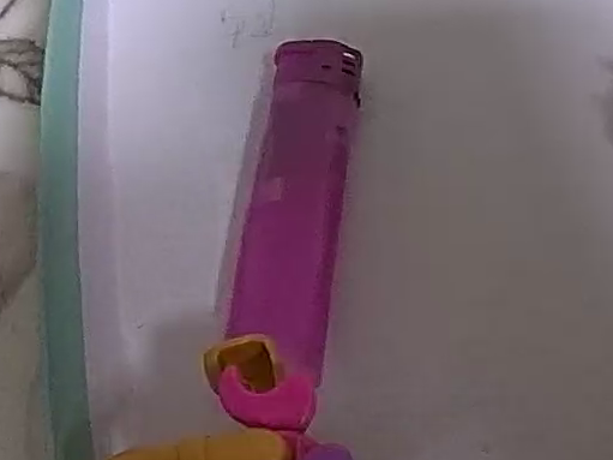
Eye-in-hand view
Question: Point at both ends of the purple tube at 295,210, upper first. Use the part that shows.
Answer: 322,39 and 272,382

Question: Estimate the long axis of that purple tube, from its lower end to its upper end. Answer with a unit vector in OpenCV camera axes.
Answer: x=0.12, y=-0.89, z=0.43

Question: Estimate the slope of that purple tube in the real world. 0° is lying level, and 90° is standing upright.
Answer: 1 deg

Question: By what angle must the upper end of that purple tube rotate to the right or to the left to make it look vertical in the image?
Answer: turn it left by 8 deg

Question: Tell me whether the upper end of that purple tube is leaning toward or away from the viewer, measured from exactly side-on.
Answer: away

